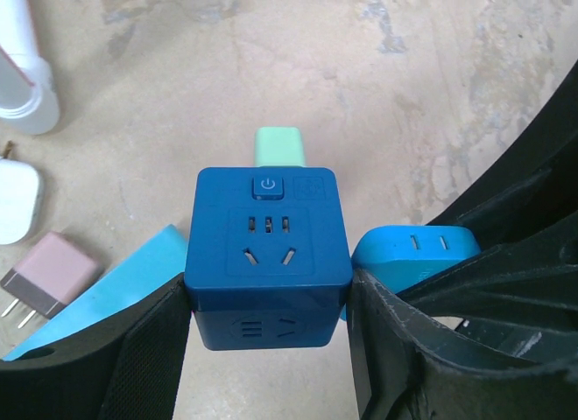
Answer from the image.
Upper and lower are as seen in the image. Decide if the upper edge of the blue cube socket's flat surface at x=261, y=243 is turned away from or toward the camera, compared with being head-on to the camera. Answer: Away from the camera
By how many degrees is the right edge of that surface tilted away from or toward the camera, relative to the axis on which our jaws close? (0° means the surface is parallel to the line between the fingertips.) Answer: 3 degrees away from the camera
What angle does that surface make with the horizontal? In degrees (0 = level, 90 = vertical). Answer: 35 degrees
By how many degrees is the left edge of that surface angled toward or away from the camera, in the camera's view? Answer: 0 degrees
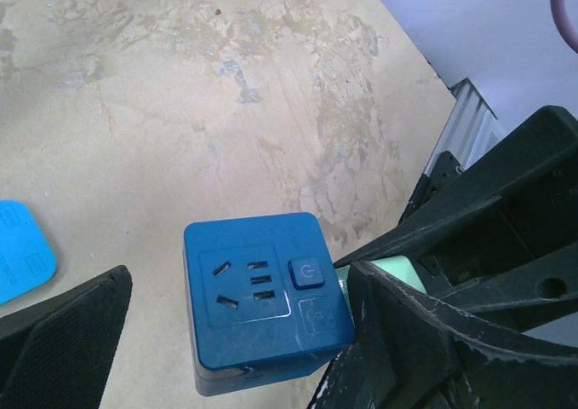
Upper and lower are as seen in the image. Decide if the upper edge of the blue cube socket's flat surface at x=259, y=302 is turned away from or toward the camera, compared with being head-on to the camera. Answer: Away from the camera
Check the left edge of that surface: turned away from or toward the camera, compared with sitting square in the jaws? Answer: Toward the camera
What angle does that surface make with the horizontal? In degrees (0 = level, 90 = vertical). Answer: 25 degrees
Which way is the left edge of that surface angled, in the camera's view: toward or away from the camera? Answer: Toward the camera
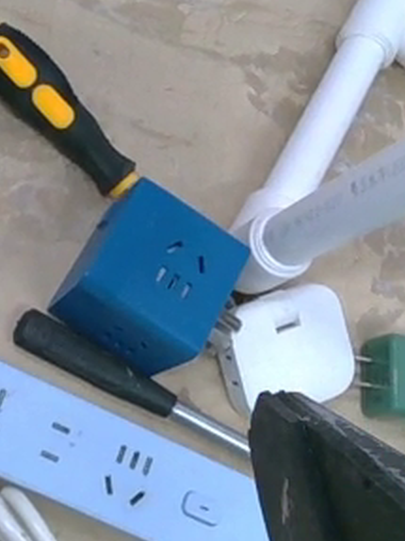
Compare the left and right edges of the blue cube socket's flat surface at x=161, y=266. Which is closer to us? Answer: The left edge
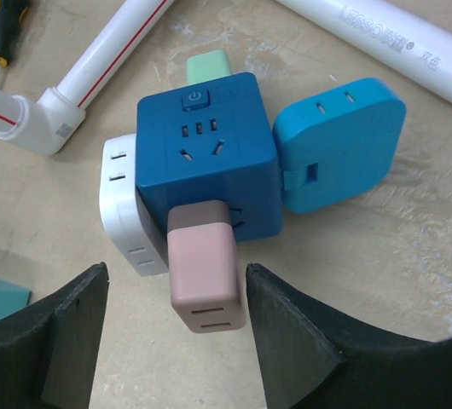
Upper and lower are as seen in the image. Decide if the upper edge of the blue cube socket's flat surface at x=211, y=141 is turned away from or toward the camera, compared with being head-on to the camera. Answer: Away from the camera
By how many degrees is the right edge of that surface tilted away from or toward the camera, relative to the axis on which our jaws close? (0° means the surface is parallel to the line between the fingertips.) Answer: 15 degrees toward the camera
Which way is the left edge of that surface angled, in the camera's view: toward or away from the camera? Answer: Away from the camera
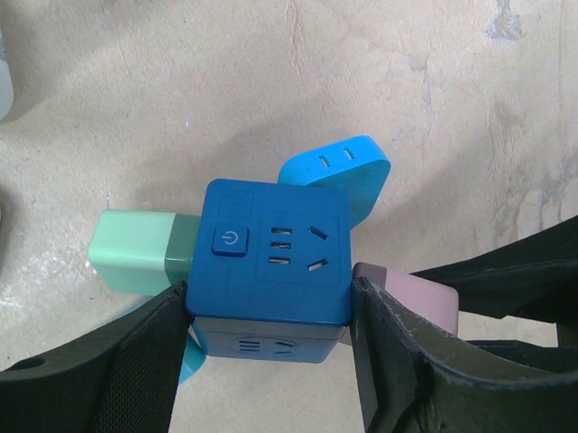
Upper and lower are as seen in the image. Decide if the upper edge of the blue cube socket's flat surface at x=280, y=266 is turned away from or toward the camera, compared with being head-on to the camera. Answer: Away from the camera
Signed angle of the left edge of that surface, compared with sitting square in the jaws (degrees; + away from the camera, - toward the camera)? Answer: -5
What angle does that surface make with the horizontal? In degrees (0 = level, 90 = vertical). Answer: 37 degrees
